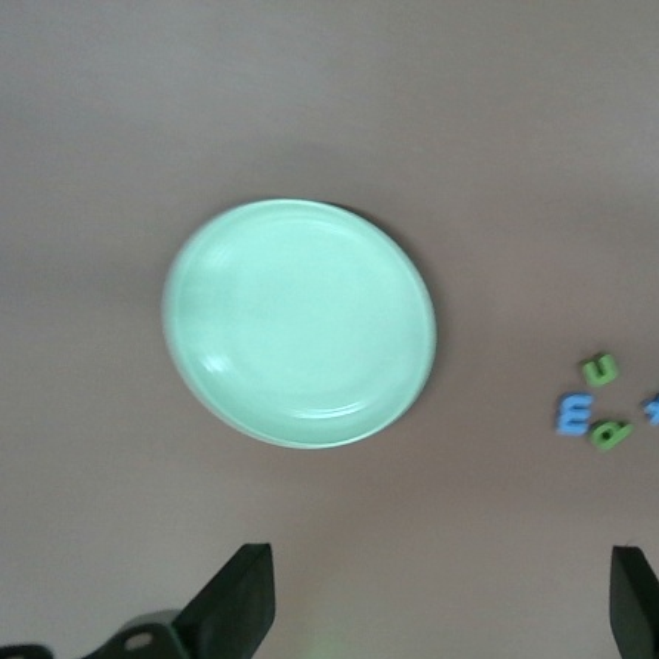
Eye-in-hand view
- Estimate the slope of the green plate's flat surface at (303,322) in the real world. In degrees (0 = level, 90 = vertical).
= 1 deg.
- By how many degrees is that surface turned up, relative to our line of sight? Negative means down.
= -18
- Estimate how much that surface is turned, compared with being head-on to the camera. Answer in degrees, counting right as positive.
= -15
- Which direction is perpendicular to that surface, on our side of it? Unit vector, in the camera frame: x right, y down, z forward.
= (-0.21, 0.30, -0.93)
